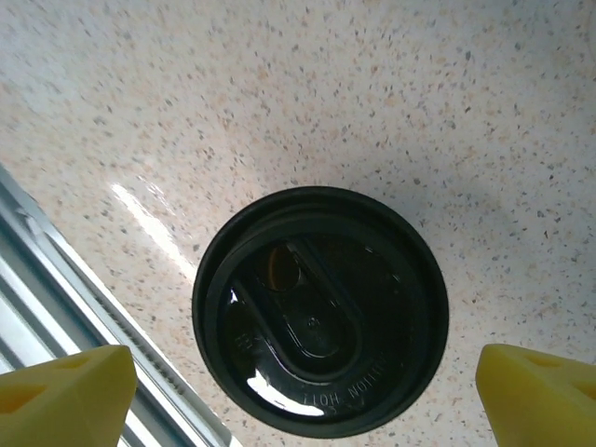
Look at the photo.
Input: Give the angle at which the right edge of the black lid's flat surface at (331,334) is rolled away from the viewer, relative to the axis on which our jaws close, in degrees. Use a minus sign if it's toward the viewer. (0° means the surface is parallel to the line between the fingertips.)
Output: -6
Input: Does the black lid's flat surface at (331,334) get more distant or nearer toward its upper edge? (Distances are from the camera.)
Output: nearer
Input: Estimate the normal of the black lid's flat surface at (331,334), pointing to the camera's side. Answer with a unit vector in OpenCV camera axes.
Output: x=-0.11, y=0.09, z=-0.99
